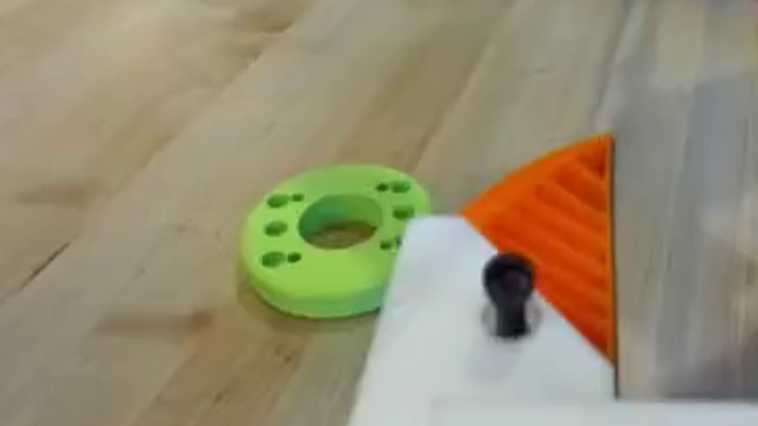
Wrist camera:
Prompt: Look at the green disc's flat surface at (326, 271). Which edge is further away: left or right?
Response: the left edge

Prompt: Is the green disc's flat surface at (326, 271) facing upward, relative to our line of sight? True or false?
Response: true

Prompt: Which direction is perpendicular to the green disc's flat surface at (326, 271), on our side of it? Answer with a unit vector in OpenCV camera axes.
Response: [-0.11, -0.72, -0.69]

